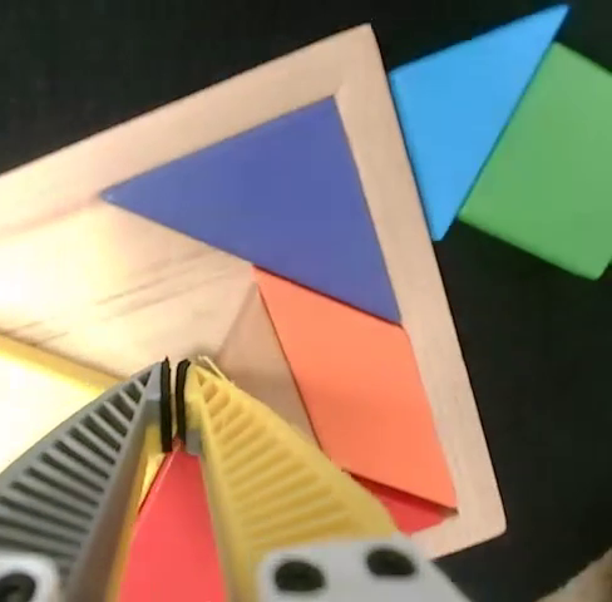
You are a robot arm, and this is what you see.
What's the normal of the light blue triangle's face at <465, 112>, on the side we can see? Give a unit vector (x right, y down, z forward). [0.16, 0.32, -0.93]
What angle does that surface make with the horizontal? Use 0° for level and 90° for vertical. 3°.
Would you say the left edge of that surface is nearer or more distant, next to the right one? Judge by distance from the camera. Nearer.
